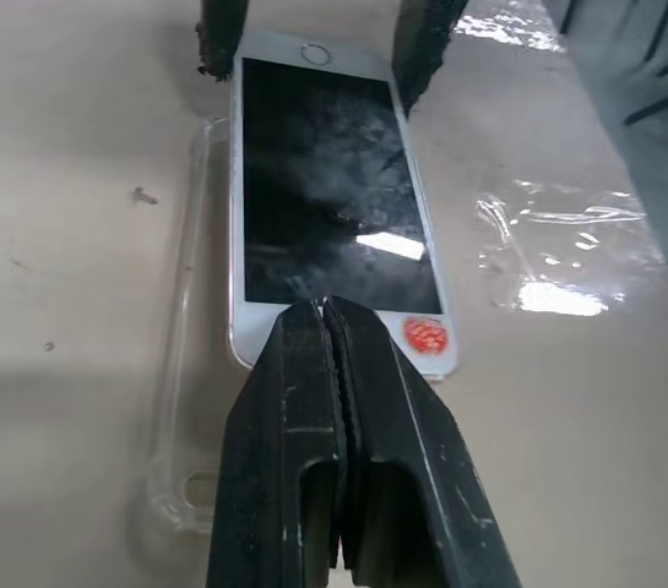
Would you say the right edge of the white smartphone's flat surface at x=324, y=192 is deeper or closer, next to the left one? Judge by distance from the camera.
deeper

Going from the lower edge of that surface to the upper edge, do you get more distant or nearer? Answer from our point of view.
more distant

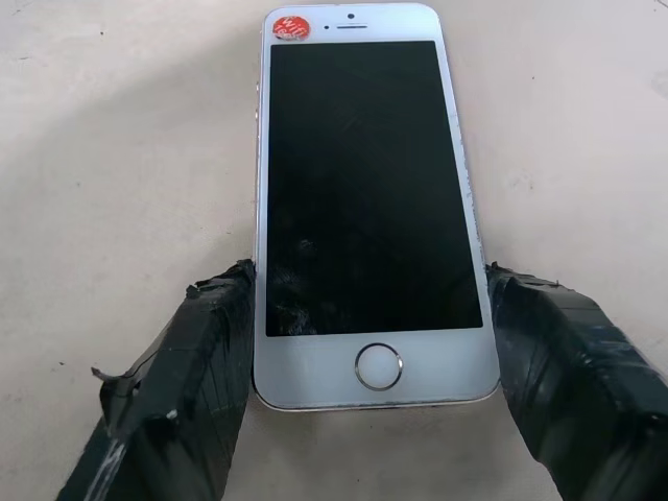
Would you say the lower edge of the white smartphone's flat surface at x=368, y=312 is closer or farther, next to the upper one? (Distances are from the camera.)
closer

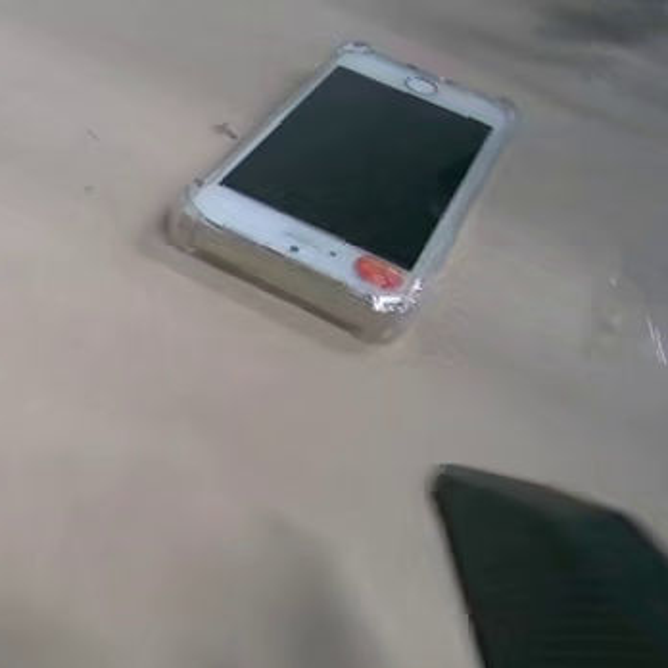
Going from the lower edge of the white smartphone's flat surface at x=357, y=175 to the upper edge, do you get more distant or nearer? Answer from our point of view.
more distant

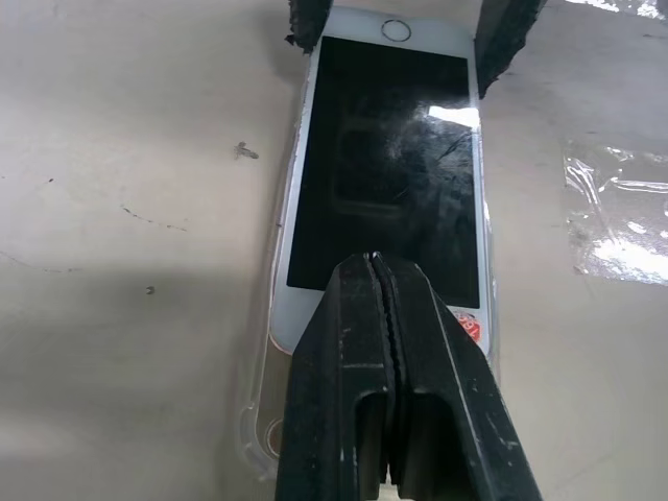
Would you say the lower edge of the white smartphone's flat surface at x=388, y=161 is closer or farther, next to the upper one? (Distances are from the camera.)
closer

